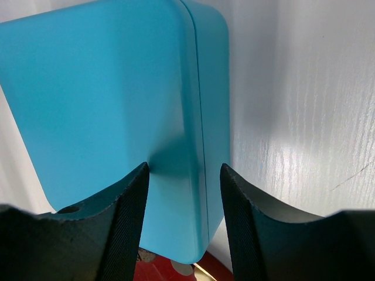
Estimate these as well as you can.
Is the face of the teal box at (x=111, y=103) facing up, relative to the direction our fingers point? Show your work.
Normal (right, down, forward): x=-0.45, y=0.36, z=-0.82
Fingers: x=0.01, y=-0.77, z=0.64
Result: Yes.
